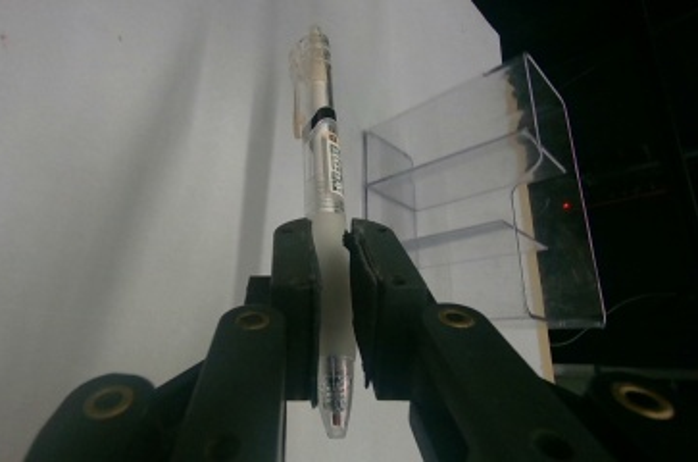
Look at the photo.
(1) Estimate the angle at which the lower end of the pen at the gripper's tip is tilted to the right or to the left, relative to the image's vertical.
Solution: 5° to the right.
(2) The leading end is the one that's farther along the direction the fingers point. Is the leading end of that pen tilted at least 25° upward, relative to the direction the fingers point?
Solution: Yes.
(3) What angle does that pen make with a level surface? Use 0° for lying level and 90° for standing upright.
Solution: 10°.
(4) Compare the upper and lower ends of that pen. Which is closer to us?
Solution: The lower end.
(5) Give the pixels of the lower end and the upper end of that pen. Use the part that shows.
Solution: x=345, y=437 and x=310, y=28
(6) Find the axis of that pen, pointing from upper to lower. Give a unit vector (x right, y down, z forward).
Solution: [0.10, 0.89, -0.45]
